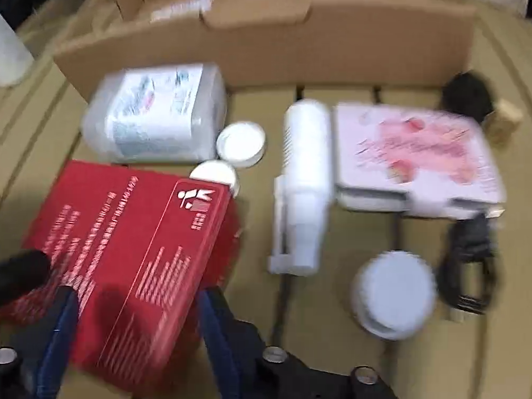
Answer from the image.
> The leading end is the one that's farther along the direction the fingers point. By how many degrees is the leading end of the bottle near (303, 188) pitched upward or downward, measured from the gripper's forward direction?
Up by 57°.
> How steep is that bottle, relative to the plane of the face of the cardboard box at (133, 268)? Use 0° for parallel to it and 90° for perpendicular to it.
5°.
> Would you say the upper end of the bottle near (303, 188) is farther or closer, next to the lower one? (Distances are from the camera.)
Farther.
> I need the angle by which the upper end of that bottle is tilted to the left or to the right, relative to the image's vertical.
Right by 5°.
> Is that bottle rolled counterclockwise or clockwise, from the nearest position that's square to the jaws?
CW.
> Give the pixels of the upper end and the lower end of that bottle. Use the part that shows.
(307, 99) and (291, 276)
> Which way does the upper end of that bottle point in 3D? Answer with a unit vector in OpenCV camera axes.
x=0.15, y=-0.90, z=0.41
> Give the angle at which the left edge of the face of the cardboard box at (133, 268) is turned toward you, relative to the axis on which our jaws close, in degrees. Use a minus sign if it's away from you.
-23
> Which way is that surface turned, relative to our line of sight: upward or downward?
Up.
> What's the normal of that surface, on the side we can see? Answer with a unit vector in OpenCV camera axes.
x=-0.06, y=-0.50, z=-0.86
